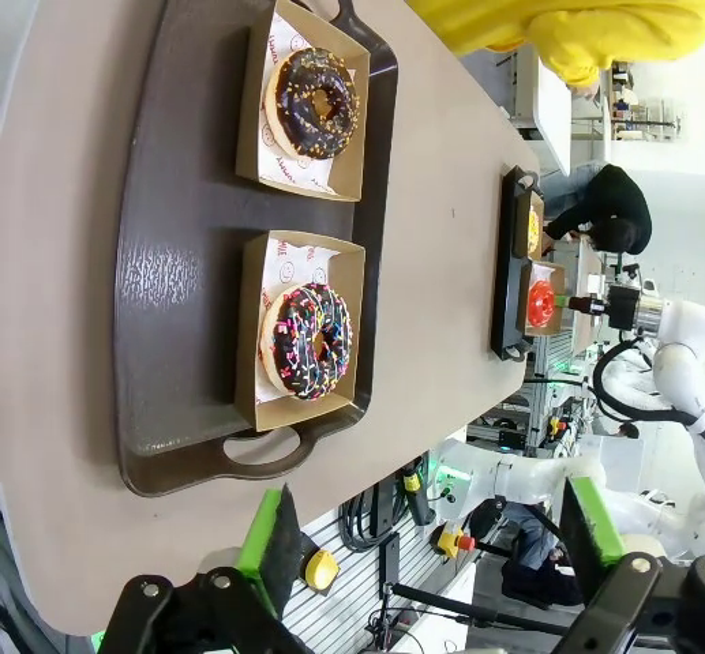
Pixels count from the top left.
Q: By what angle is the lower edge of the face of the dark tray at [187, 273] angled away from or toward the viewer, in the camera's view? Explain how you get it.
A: Normal (right, down, forward): x=0.82, y=0.10, z=-0.56
Result: 2 degrees away from the viewer.
